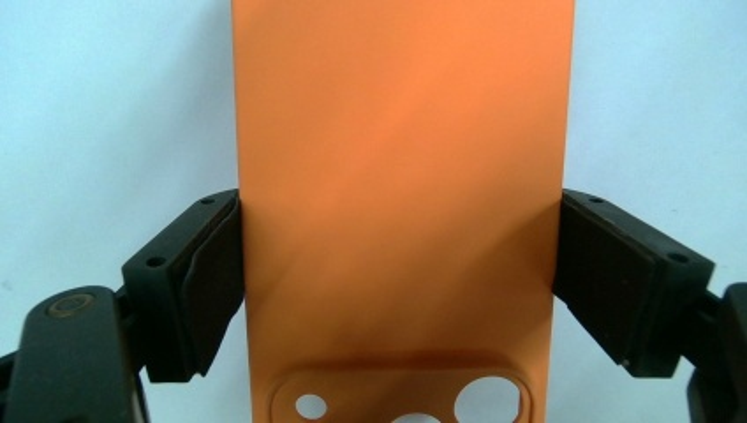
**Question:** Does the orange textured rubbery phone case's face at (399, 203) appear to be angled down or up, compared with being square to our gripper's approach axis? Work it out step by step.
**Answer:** Normal (right, down, forward): (0.03, 0.13, -0.99)
Fingers: (0.00, -0.32, 0.95)
Result: Up.

